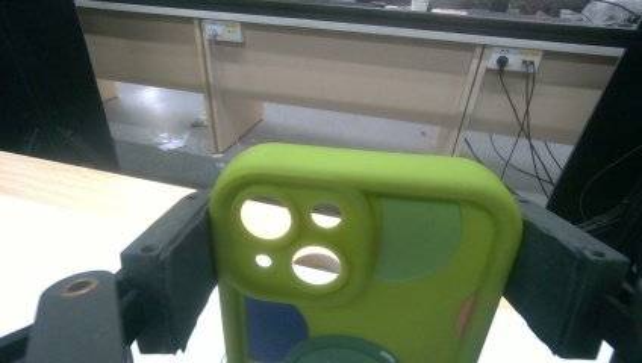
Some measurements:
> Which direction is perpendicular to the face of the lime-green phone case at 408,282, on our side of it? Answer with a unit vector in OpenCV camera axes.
x=-0.08, y=0.32, z=-0.94
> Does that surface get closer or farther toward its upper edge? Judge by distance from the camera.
Closer
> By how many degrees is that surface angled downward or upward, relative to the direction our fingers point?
Downward by 1°
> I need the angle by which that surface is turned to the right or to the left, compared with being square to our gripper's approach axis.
To the left by 5°
